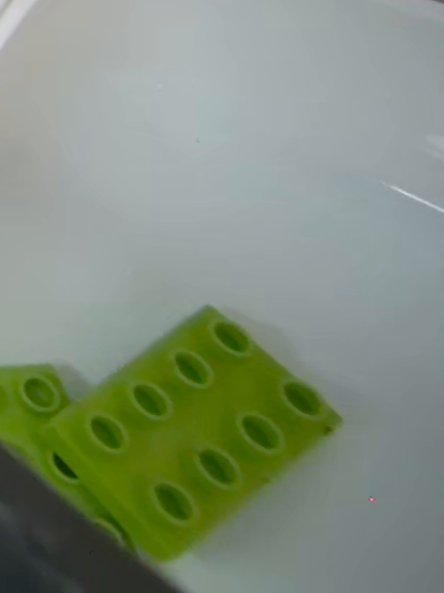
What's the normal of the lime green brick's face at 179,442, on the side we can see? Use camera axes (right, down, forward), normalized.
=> x=0.50, y=-0.34, z=-0.80
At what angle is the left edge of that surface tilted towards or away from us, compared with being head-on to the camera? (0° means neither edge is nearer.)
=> 29 deg towards us.
